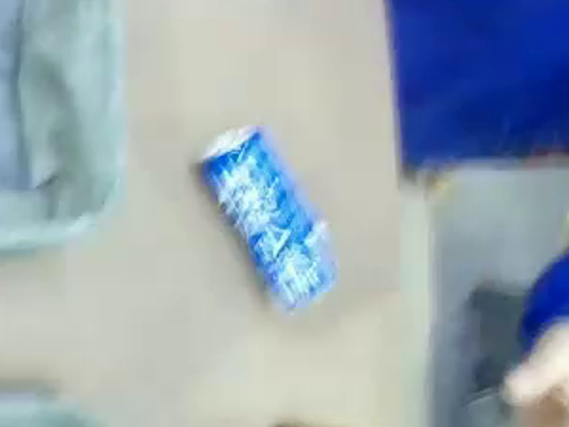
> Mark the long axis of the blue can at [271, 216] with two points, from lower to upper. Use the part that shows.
[319, 298] and [222, 136]
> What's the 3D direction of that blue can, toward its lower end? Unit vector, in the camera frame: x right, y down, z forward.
(0.49, 0.83, 0.27)
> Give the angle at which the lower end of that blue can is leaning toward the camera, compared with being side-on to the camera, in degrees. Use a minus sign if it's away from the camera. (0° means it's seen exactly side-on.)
-16
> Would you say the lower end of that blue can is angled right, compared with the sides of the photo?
Yes.
